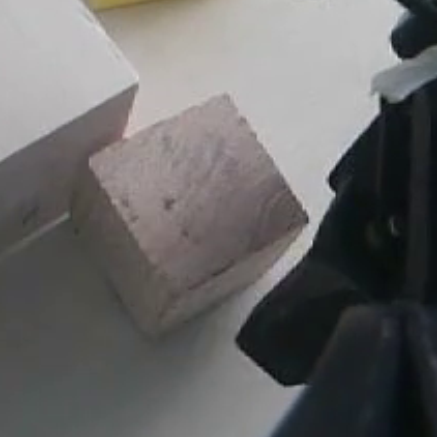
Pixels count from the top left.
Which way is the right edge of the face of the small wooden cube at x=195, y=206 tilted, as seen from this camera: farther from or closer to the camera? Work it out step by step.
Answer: Normal (right, down, forward): (0.21, -0.34, -0.92)
Result: Farther
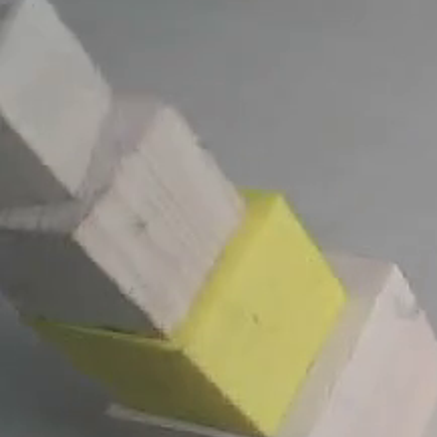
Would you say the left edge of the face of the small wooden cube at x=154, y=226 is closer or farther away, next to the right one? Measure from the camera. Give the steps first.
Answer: Normal (right, down, forward): (0.77, 0.10, -0.63)
Result: Closer
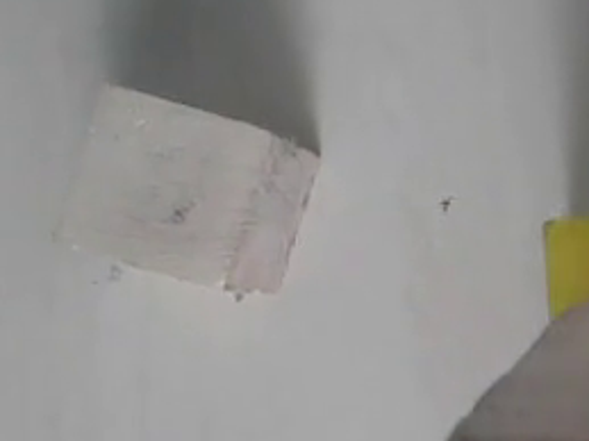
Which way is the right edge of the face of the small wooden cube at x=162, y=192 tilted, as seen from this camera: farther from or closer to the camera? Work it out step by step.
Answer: Normal (right, down, forward): (-0.29, -0.10, -0.95)
Result: Closer
